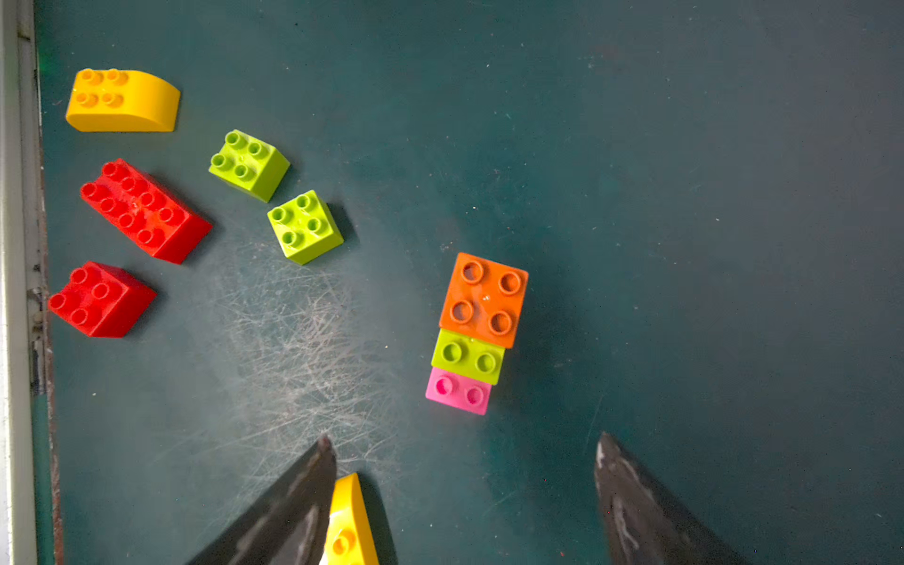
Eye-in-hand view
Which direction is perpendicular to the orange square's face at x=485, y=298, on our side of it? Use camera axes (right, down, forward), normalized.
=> [0.04, -0.17, -0.98]
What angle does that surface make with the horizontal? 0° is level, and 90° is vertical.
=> 3 deg
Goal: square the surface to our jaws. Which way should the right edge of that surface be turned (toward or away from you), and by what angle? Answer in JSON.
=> {"turn": "toward", "degrees": 3}
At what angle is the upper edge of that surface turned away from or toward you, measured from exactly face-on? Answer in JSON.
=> {"direction": "away", "degrees": 7}
